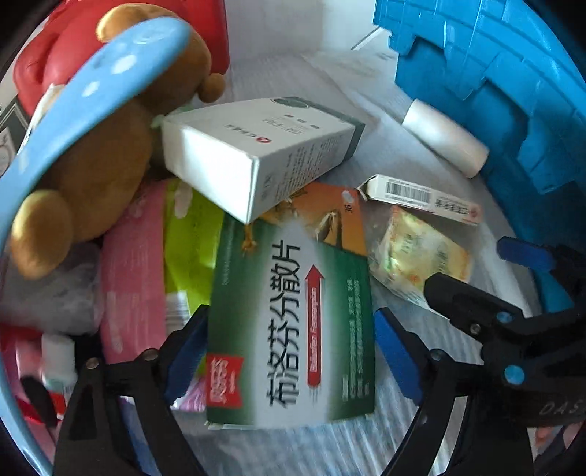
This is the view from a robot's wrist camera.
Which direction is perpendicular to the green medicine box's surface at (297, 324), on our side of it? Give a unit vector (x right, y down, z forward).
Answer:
[0.25, -0.46, -0.85]
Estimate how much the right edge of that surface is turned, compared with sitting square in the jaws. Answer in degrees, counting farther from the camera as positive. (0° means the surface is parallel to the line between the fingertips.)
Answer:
14
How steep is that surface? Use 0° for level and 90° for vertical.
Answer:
14°
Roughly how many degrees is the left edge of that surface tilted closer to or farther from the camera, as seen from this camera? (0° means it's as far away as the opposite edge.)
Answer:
closer by 16°
